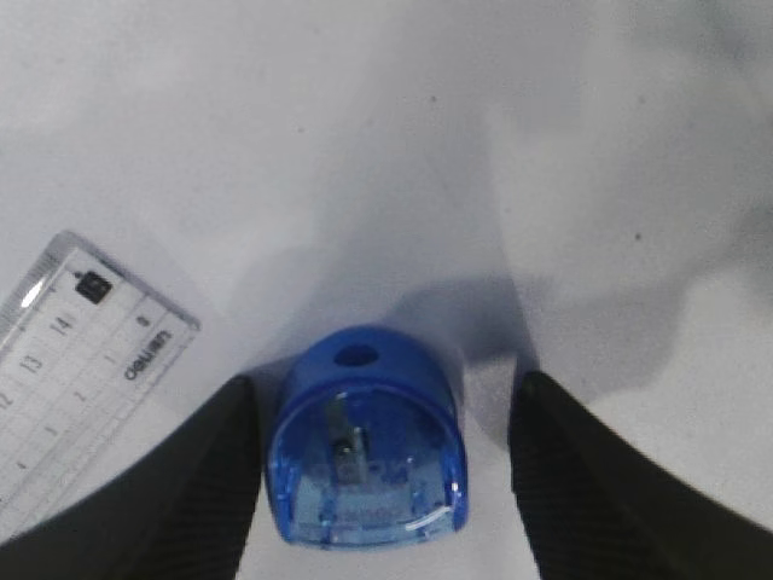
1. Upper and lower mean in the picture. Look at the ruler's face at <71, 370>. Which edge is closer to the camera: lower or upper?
upper
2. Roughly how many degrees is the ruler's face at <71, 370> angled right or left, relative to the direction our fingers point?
1 deg left
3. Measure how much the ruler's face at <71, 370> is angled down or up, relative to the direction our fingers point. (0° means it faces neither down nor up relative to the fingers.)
4 deg up
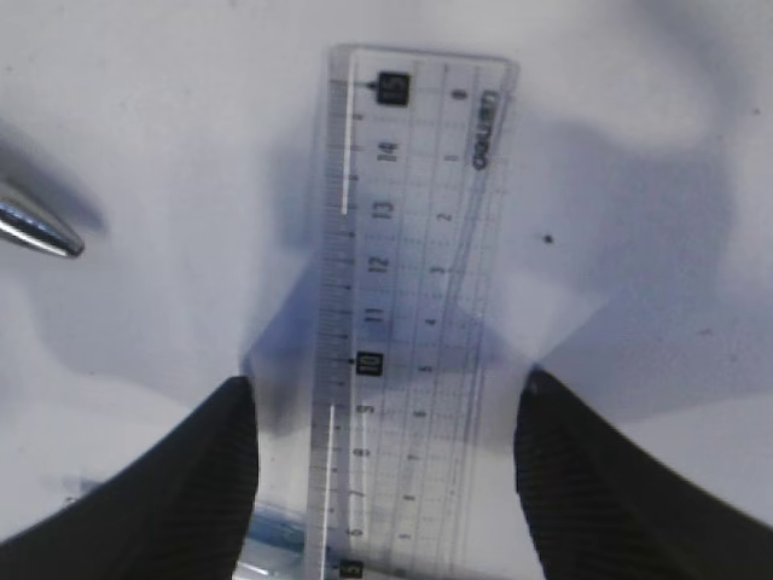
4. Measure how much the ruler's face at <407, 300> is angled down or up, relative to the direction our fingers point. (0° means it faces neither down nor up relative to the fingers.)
1 deg down
